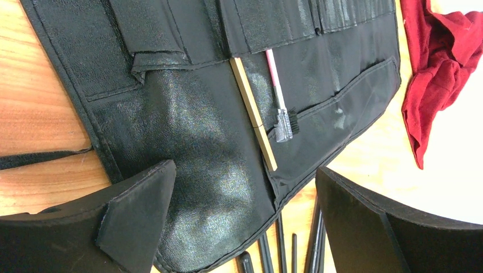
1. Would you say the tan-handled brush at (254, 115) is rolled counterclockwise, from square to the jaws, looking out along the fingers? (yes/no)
yes
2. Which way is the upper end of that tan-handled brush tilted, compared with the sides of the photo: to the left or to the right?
to the left
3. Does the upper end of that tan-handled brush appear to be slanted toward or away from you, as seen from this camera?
toward me
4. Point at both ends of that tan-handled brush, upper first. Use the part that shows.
(233, 57) and (274, 170)
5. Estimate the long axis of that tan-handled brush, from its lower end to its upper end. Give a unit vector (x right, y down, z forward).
x=-0.35, y=-0.91, z=-0.24
